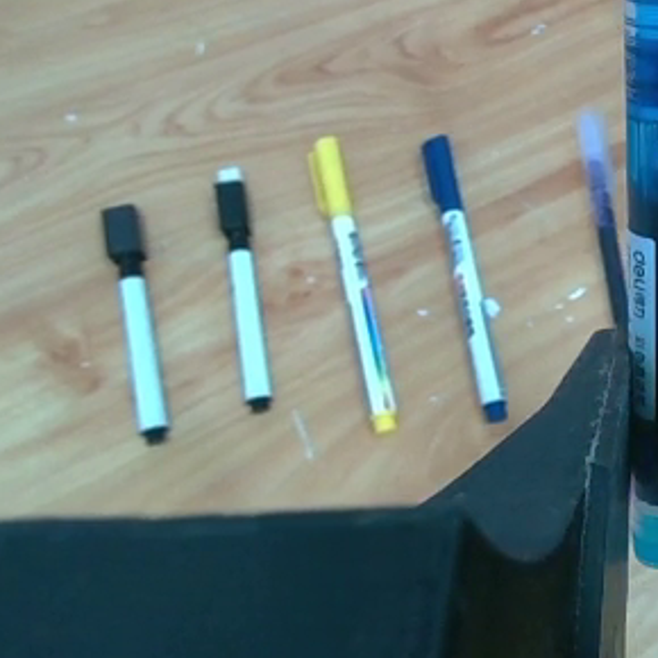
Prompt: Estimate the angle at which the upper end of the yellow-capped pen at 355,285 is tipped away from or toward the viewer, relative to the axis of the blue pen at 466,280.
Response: Away by 1°.

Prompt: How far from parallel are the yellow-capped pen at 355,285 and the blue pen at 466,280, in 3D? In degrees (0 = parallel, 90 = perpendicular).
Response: 3°.

